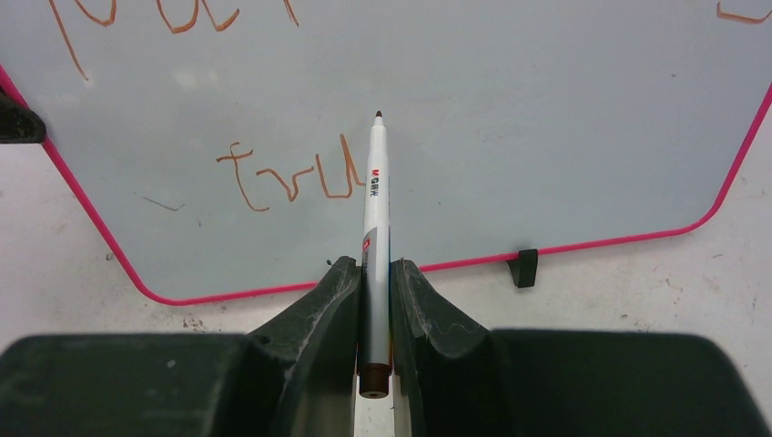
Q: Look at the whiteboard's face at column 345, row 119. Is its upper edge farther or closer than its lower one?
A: closer
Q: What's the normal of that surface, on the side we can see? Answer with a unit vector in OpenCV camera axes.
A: x=0.10, y=0.58, z=-0.81
